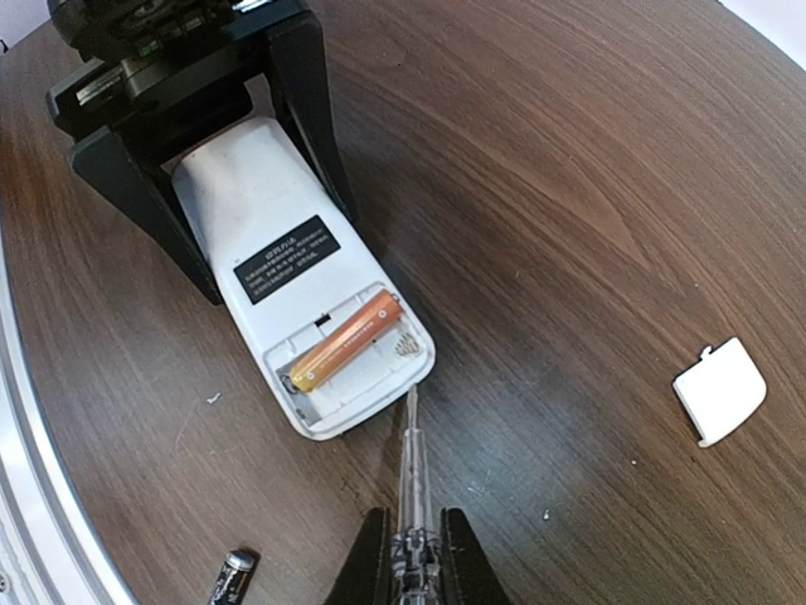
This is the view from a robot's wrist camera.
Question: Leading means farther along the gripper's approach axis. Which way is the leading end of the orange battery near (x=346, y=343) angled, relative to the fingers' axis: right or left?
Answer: Right.

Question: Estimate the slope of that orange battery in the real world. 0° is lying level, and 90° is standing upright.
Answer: 8°.

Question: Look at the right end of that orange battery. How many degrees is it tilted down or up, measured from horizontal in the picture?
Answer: 40° up.

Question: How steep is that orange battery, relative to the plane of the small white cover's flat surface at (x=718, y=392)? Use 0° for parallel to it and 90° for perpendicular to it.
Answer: 10°.

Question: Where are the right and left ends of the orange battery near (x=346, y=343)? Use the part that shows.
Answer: (x=397, y=301) and (x=294, y=386)

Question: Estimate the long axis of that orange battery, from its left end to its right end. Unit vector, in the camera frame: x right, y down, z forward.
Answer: [0.77, -0.63, 0.11]

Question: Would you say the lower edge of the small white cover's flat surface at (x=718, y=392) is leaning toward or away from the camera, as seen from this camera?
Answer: Toward.

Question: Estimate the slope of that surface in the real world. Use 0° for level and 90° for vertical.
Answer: 6°.

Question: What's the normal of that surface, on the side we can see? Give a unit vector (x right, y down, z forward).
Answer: [-0.04, -0.48, -0.88]

